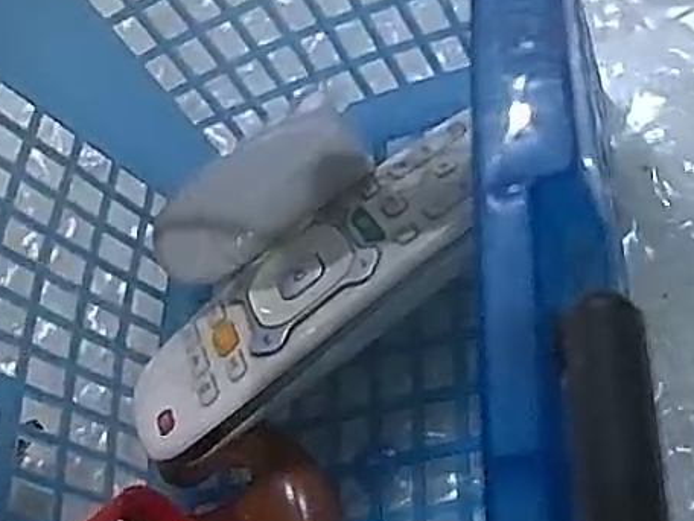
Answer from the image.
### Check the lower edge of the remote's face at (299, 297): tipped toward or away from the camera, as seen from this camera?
toward

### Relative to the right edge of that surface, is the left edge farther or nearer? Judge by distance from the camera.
farther

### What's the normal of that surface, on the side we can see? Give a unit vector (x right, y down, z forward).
[-0.42, -0.51, -0.75]

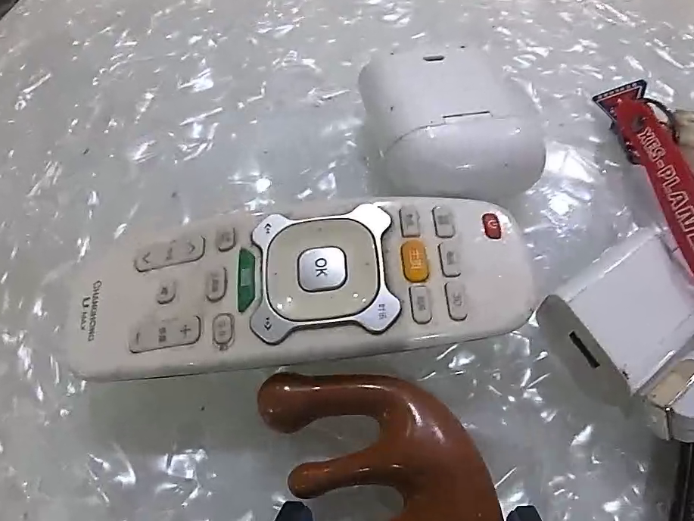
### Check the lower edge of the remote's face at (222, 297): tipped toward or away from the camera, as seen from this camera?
toward

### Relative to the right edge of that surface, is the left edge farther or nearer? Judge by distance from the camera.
farther

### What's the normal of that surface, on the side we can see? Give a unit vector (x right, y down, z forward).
[-0.18, -0.42, -0.89]

